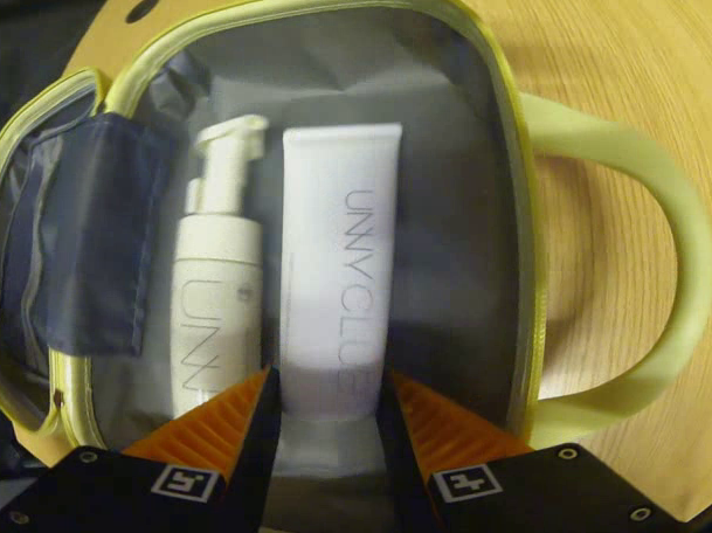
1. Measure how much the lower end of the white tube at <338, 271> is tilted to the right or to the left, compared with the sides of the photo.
Left by 3°
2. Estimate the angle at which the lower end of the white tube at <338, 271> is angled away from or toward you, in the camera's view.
Away by 7°
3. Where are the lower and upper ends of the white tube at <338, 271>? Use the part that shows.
<329, 420> and <343, 121>
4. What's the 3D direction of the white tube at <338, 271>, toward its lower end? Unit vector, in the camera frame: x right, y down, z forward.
(-0.04, 1.00, 0.09)
